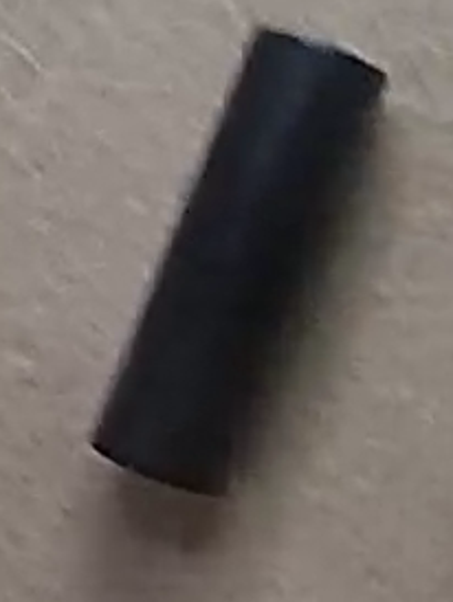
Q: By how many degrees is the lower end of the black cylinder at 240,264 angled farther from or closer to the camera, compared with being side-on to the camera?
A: Farther from the camera by 4 deg
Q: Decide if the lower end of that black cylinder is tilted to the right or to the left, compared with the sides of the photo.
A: To the left
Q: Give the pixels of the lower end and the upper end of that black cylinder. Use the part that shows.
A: 148,478 and 330,46
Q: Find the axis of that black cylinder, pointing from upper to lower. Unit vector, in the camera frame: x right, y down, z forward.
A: [-0.38, 0.92, 0.10]
